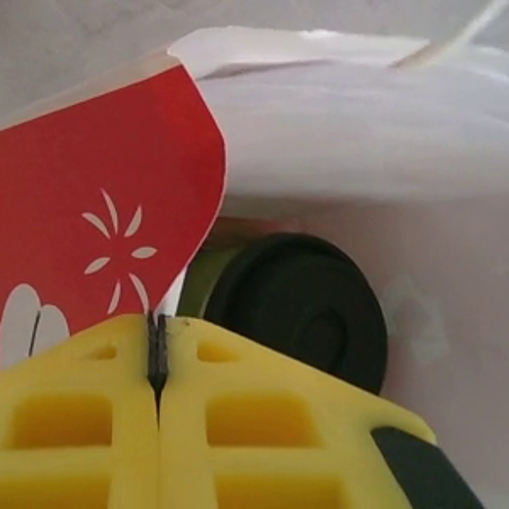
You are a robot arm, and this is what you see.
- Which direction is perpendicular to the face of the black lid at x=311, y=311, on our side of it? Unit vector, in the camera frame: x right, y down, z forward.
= x=0.53, y=0.08, z=-0.84
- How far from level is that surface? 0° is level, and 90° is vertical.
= 9 degrees
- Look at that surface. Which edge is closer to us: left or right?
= the left edge
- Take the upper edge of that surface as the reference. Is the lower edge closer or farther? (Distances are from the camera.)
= farther
